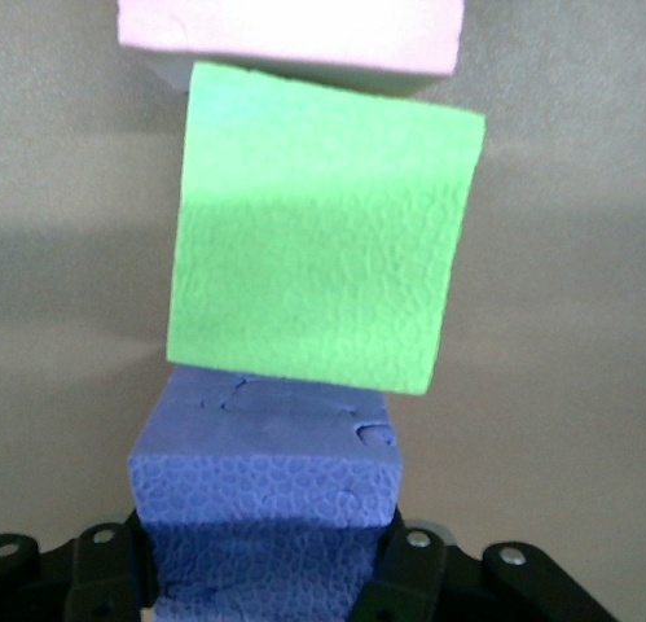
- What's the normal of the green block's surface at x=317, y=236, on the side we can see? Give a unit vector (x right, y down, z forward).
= [0.05, 0.26, -0.96]
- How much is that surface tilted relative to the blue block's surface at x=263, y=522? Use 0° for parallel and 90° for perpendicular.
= 1 deg.
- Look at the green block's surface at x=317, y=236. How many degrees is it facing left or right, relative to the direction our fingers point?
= 1 deg right.
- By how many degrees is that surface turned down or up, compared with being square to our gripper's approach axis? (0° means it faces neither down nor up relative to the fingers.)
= 11 deg down.
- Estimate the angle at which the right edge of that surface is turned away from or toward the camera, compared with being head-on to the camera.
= 2 deg away from the camera.
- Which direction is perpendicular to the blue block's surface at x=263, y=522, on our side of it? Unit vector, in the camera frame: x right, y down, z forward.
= [0.05, 0.29, -0.96]
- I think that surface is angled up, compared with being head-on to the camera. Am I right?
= No.
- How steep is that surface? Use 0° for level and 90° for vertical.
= 1 deg.
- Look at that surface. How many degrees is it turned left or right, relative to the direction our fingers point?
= 1 deg right.
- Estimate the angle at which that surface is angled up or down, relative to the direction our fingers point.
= 12 deg down.
